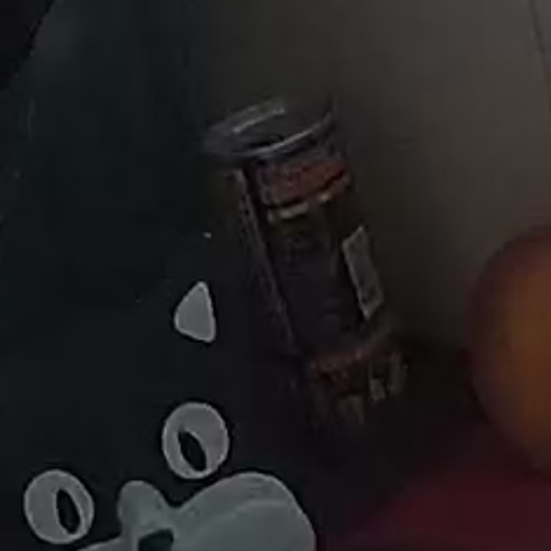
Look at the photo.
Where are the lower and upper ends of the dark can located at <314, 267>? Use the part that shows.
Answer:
<377, 429> and <258, 102>
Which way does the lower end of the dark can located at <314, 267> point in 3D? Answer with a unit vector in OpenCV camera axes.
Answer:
[0.36, 0.88, 0.33]
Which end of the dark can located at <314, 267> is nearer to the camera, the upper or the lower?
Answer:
upper
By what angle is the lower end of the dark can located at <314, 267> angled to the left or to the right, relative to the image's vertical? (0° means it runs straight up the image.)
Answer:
right by 20 degrees
